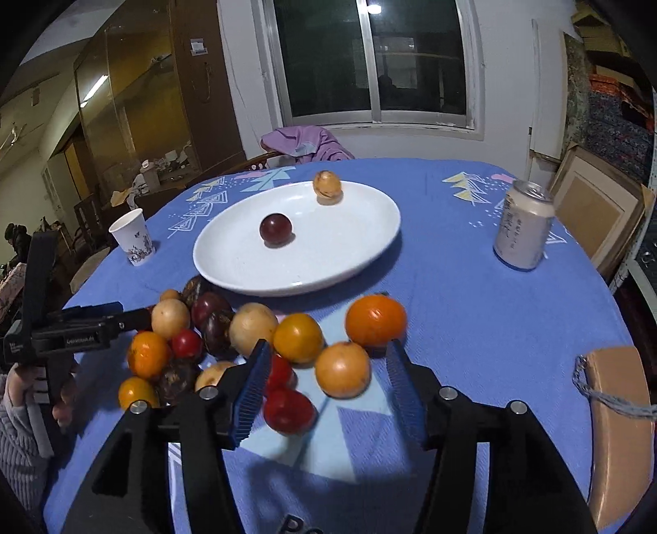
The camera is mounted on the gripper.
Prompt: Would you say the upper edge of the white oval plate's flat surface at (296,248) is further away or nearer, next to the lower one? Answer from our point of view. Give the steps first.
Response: Normal (right, down, forward): x=-0.11, y=-0.77, z=-0.63
Result: further away

